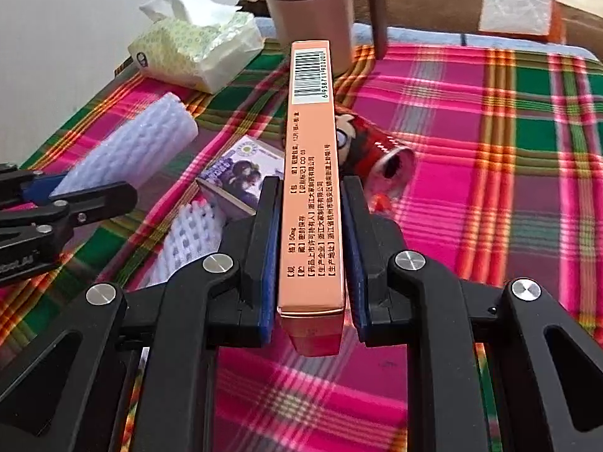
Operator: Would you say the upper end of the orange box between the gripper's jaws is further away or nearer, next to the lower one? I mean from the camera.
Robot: further away
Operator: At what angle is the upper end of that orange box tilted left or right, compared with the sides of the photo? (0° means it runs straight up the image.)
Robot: 1 degree right
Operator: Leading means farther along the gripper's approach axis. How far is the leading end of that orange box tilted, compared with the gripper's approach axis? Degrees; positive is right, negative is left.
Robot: 1
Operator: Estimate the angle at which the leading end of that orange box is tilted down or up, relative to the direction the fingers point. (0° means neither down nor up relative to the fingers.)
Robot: 27 degrees up
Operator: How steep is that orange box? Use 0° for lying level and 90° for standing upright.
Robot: 6 degrees
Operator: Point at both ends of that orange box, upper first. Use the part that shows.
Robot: x=312, y=41 and x=309, y=356
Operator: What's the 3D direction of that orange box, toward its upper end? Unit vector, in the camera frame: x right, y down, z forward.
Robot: [0.02, -0.87, 0.49]
